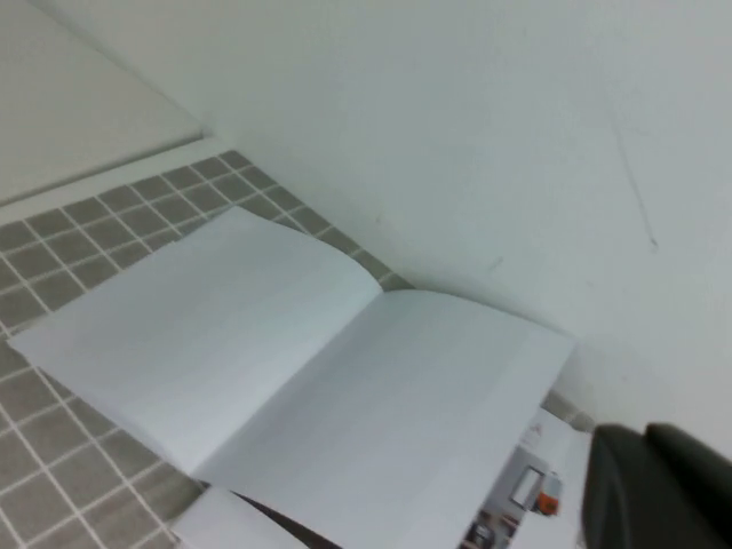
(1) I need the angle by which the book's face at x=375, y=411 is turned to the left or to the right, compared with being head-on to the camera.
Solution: 4° right
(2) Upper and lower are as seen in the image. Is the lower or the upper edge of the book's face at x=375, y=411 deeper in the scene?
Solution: upper
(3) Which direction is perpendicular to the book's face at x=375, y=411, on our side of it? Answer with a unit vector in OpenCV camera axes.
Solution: (0.04, -0.76, -0.65)
